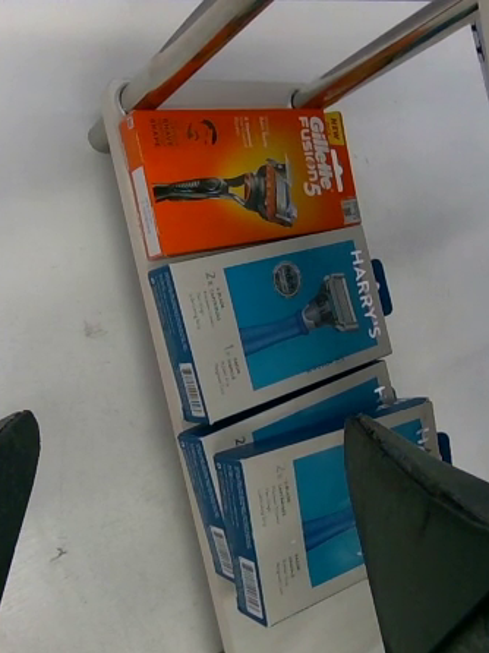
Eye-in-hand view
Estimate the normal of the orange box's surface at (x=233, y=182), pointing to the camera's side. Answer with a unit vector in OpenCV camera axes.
x=0.57, y=-0.07, z=-0.82

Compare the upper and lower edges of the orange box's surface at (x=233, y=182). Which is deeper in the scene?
Upper.

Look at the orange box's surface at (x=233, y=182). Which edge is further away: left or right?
Right.

